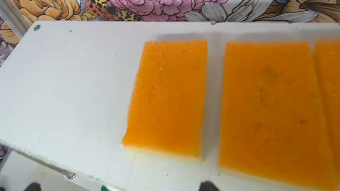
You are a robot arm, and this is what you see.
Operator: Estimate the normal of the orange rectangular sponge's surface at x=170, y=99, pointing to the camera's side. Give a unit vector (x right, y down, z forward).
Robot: [-0.13, -0.52, -0.84]
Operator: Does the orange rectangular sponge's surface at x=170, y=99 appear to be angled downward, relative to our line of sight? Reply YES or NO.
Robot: NO
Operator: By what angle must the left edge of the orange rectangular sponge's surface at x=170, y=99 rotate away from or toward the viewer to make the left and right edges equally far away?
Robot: Turn it toward the viewer by 9 degrees
